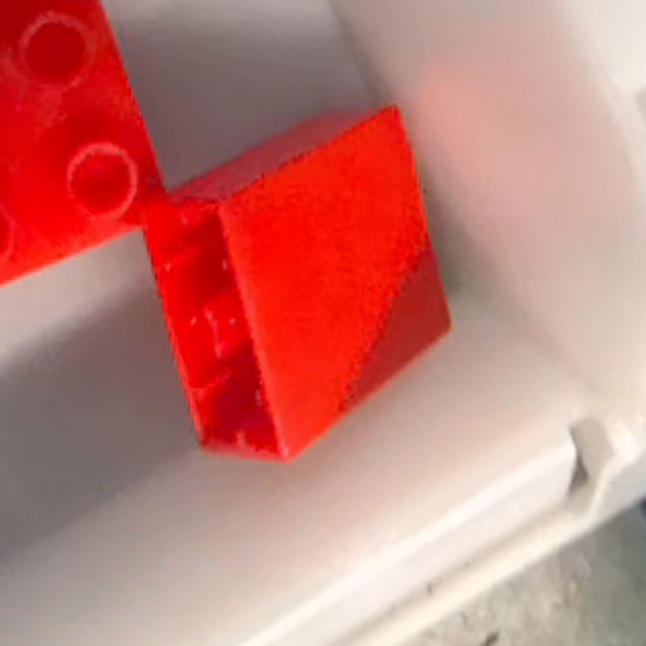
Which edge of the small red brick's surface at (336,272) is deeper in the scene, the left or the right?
The right edge.
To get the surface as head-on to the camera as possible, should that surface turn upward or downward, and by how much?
Turn it upward by 6°.
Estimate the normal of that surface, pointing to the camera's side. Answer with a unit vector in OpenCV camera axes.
(0.66, 0.10, -0.74)
